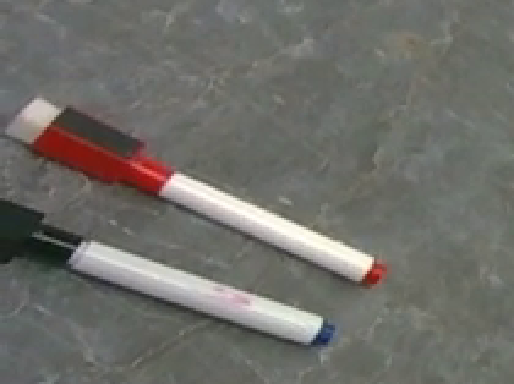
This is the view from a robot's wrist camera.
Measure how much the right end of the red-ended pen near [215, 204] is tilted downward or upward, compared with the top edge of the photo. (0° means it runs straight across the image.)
Down by 24°
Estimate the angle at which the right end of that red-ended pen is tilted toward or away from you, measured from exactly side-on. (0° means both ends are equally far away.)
Away by 4°
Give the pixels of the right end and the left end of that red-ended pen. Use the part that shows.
[380, 280] and [18, 115]
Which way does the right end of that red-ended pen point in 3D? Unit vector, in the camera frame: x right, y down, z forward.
x=0.85, y=0.52, z=0.09
